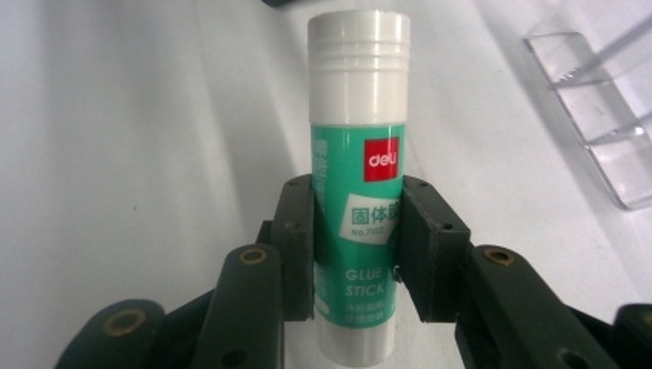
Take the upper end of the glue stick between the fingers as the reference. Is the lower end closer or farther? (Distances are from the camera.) farther
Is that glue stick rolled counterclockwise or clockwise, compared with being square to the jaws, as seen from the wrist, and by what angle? 1 degree CCW
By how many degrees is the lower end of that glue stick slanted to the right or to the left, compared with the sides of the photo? 0 degrees
